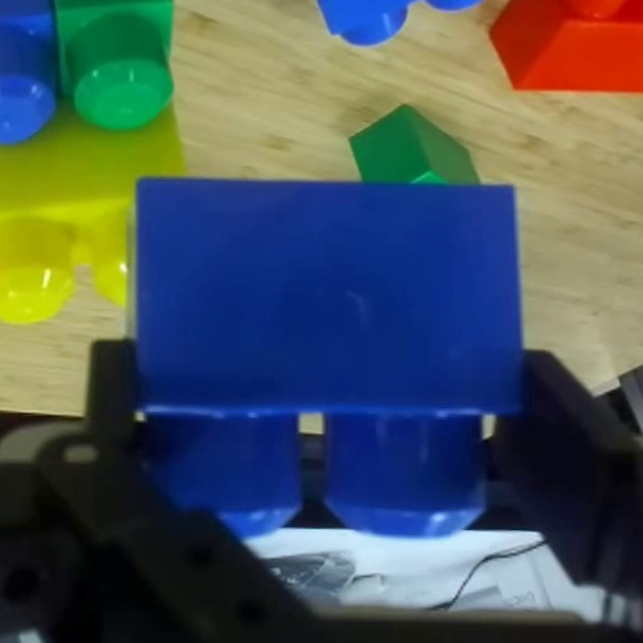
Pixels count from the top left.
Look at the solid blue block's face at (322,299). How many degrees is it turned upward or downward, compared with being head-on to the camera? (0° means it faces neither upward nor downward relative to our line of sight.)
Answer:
13 degrees upward
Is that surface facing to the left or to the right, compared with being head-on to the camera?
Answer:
to the right
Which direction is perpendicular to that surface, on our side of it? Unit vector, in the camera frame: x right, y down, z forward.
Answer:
x=0.23, y=-0.20, z=-0.95
